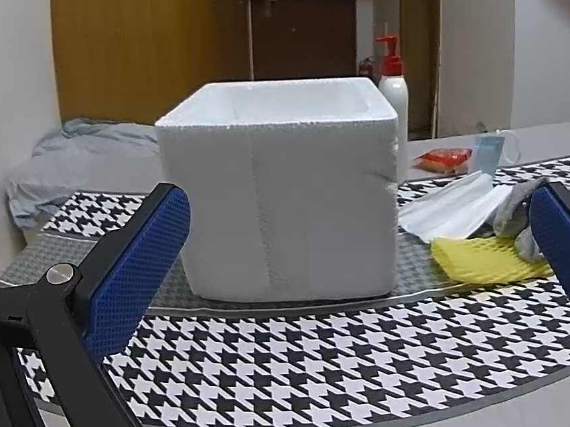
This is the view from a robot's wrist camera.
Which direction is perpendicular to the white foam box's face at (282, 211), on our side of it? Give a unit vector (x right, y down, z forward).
[-0.05, 0.48, -0.88]
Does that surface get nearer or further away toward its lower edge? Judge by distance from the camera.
Further away
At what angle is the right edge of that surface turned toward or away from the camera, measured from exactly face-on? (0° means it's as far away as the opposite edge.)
3° toward the camera
